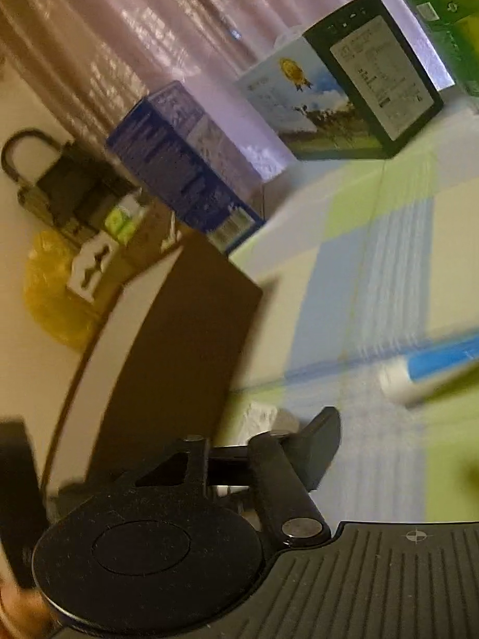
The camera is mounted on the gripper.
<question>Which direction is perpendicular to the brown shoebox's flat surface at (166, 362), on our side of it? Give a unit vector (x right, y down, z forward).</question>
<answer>x=0.61, y=-0.17, z=-0.77</answer>
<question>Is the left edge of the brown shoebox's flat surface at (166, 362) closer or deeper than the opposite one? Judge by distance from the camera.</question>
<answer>closer</answer>
